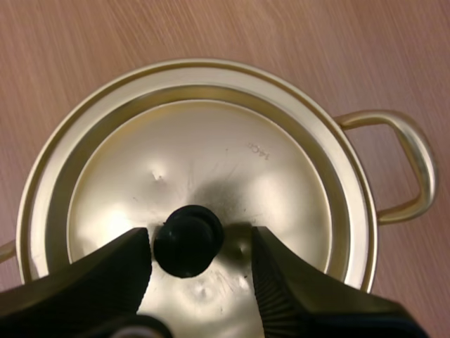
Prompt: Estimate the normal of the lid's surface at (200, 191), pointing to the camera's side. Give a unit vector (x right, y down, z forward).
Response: x=-0.06, y=-0.08, z=-1.00

